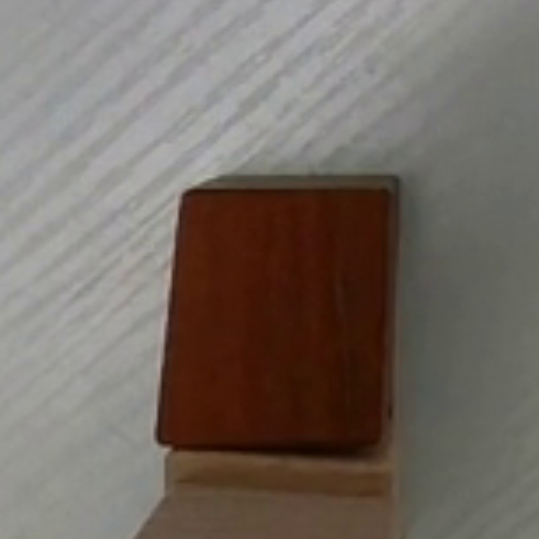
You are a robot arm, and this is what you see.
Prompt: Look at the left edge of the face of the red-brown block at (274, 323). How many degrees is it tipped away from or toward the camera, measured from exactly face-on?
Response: away from the camera by 6°

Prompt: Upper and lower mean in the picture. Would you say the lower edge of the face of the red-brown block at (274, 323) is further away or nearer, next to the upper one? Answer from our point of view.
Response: nearer

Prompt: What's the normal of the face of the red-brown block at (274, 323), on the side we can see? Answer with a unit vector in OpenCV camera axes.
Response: [-0.09, -0.62, -0.78]

